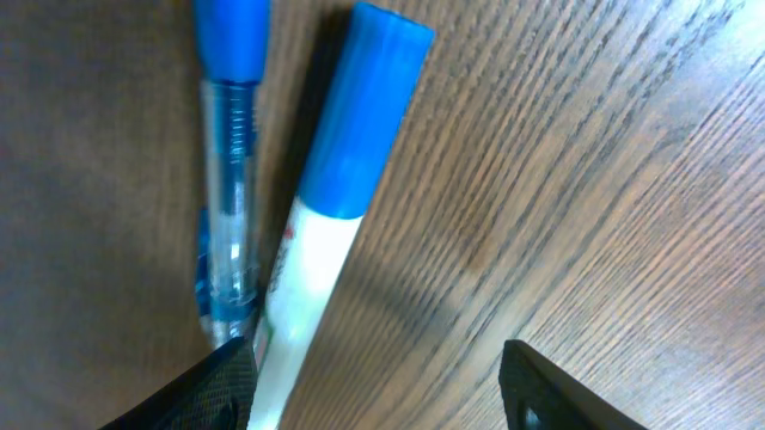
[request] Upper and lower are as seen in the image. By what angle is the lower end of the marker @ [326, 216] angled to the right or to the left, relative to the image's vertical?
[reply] 20° left
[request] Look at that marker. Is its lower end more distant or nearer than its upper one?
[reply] More distant
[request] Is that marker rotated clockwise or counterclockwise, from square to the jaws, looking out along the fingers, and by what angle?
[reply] 21° CW
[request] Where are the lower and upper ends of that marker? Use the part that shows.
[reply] [250, 429] and [399, 15]
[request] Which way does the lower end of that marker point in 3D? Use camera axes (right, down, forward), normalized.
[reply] x=-0.36, y=0.81, z=0.47
